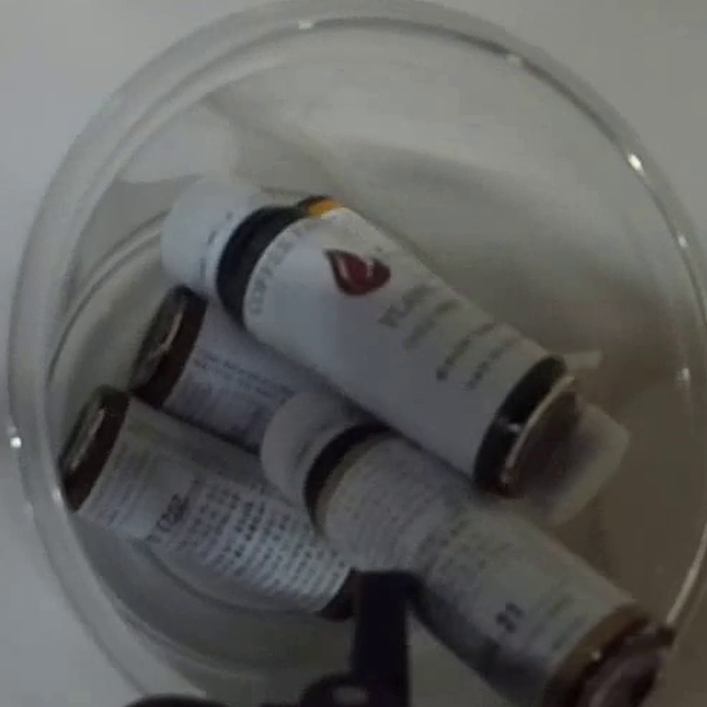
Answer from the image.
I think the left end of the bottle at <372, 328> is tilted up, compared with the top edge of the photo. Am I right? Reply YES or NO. YES
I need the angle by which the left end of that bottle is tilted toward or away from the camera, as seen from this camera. Away by 20°.
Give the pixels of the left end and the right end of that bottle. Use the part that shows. <175, 201> and <560, 448>
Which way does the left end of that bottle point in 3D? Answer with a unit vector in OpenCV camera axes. x=-0.79, y=-0.51, z=0.34
